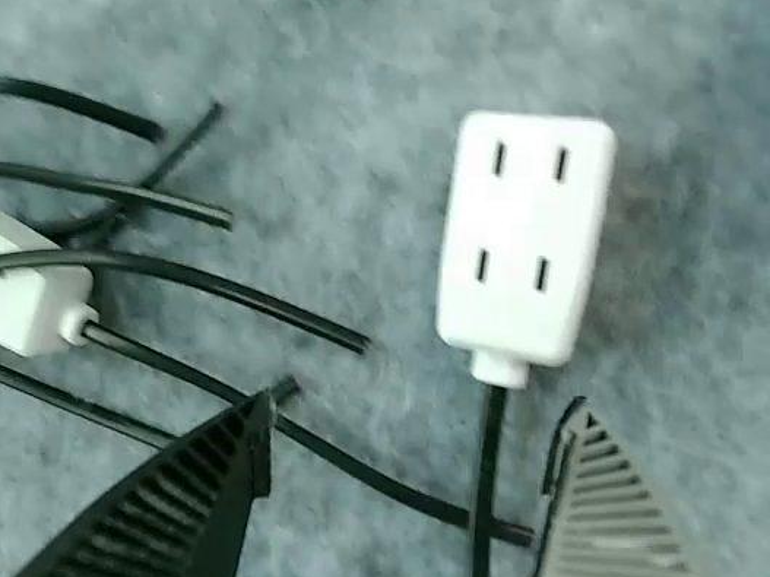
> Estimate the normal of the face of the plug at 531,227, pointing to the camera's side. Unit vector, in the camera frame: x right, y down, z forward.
[-0.32, 0.05, -0.95]
